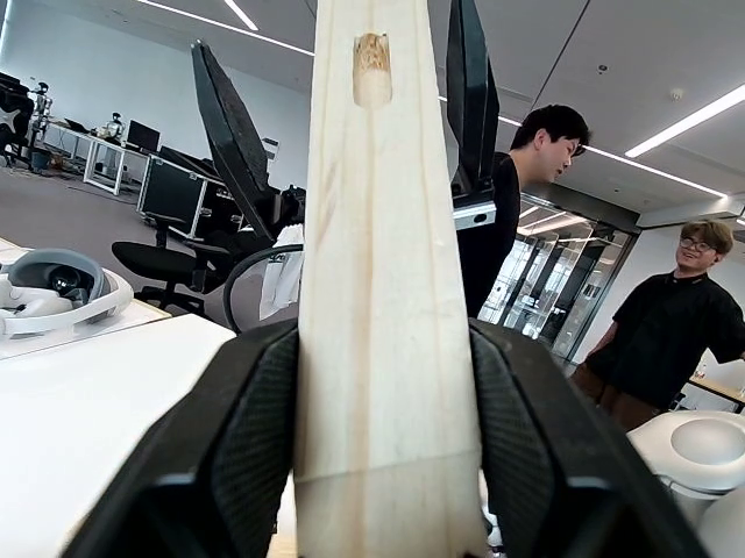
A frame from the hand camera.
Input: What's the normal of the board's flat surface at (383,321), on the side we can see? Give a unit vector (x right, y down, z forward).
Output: [-0.05, -0.42, -0.91]
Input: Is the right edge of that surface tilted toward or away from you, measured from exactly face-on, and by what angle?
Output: 1° toward me
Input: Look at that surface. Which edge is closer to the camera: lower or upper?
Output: the lower edge
